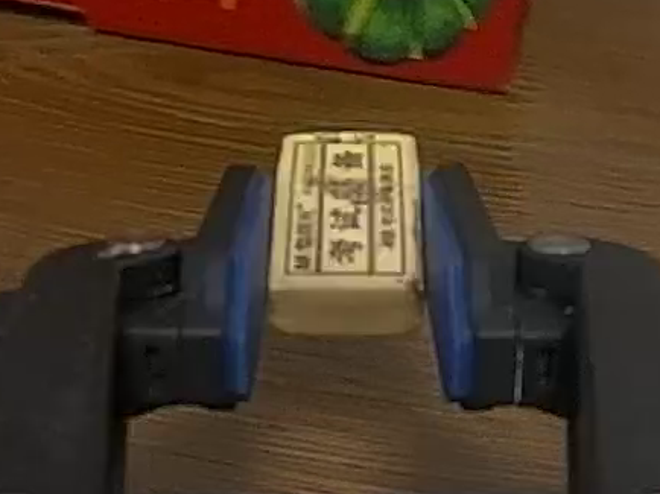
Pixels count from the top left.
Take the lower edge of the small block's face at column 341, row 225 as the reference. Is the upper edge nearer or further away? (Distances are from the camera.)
further away
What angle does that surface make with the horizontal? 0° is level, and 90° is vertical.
2°
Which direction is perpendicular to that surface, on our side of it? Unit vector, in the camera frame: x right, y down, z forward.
(0.02, -0.81, -0.58)
